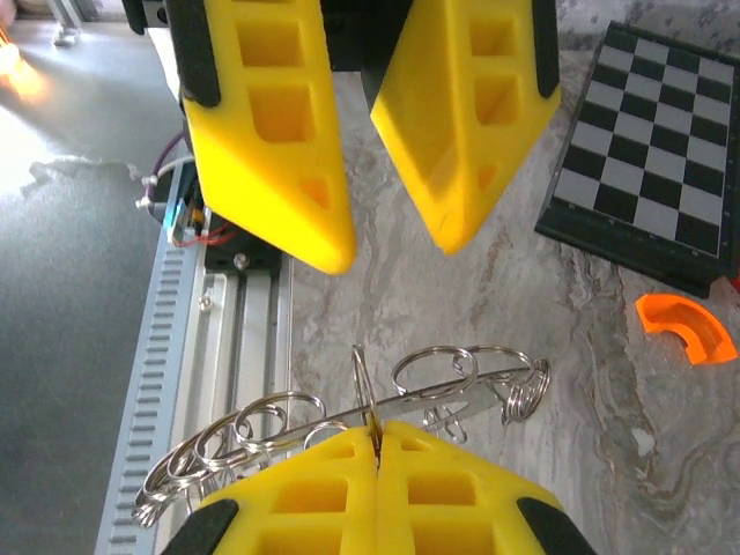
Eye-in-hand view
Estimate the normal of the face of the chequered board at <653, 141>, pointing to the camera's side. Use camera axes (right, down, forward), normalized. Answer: [0.06, -0.49, -0.87]
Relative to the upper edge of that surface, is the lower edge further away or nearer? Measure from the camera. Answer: nearer
